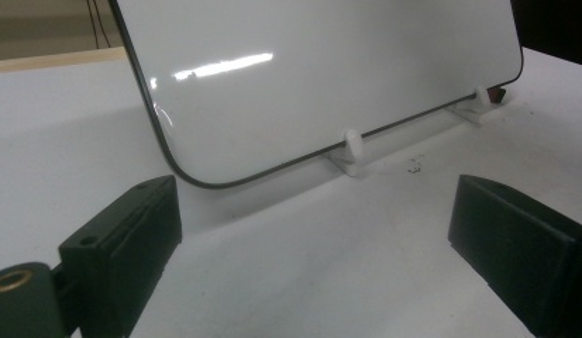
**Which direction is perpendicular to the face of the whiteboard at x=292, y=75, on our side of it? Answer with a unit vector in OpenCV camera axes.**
(0.47, -0.03, -0.88)

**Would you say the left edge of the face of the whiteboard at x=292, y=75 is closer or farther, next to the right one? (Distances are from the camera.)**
closer

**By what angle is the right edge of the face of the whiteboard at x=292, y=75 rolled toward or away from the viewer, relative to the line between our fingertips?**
27 degrees away

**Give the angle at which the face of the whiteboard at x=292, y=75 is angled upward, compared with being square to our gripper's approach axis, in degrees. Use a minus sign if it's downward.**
19

